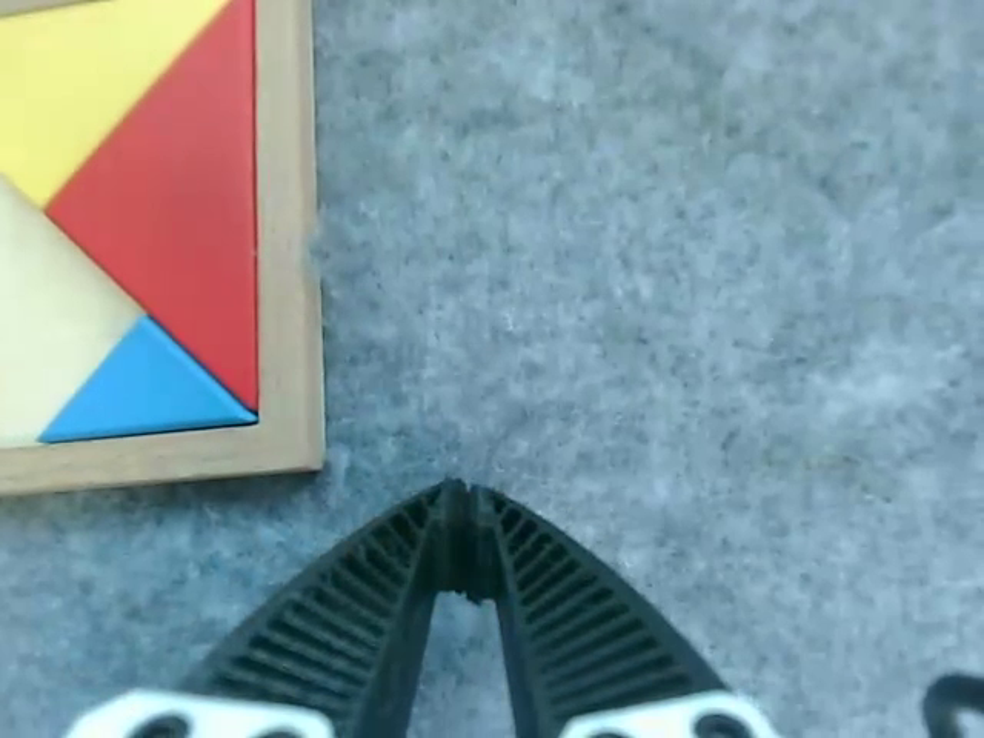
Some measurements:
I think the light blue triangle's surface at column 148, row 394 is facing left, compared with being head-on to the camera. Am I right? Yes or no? Yes.
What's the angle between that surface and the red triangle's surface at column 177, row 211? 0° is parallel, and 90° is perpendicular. 2 degrees.
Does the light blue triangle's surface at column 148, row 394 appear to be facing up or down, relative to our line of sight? Up.
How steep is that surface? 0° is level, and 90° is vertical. 2 degrees.
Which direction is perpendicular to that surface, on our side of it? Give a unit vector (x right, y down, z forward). (-0.18, -0.15, -0.97)
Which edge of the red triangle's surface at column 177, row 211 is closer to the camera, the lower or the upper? The lower edge.
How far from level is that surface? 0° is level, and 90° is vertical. 1 degree.
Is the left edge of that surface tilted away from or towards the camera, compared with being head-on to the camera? Away from the camera.
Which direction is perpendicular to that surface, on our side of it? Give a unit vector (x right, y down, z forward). (-0.15, -0.14, -0.98)
